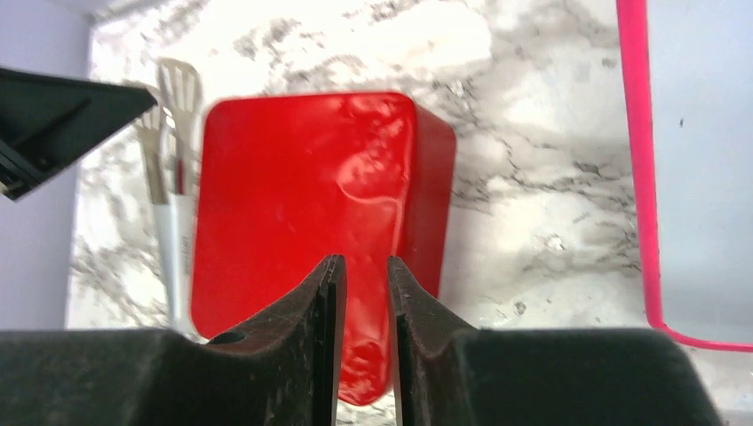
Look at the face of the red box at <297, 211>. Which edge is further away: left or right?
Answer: The left edge.
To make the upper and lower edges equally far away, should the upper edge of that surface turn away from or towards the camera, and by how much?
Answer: Turn it towards the camera by 4 degrees.
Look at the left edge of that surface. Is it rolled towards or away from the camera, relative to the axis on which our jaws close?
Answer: Away from the camera.
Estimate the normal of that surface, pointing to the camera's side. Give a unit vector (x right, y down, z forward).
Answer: x=-0.52, y=-0.04, z=-0.85
